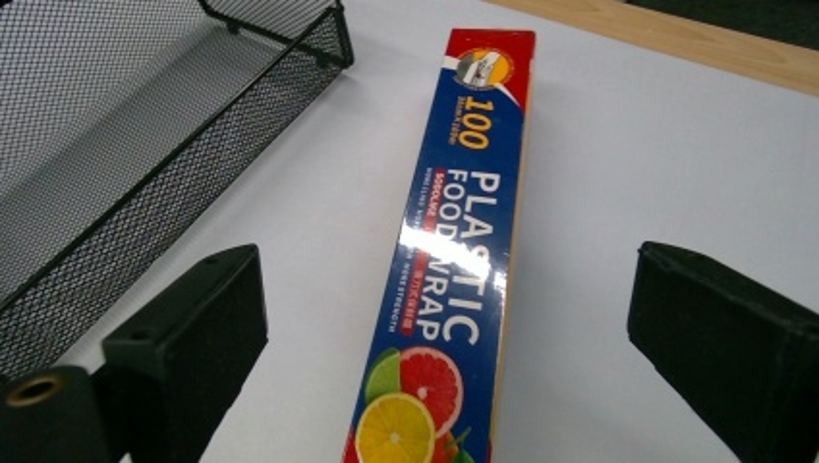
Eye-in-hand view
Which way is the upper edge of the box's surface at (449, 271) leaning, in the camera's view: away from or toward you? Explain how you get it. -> Normal (right, down, forward): [-0.11, -0.49, -0.86]
Result: Away from me
